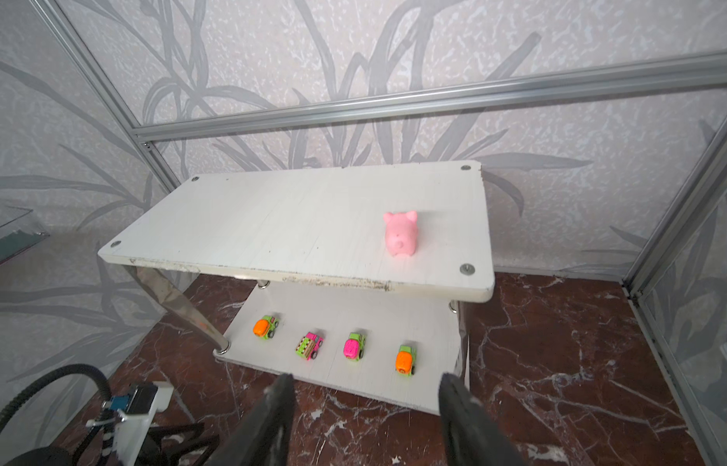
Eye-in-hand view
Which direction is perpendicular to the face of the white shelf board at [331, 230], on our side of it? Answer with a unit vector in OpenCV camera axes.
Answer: (-0.19, -0.75, -0.63)
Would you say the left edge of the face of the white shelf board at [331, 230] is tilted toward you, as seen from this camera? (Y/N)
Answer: N
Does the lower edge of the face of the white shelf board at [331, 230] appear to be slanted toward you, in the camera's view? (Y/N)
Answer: Y
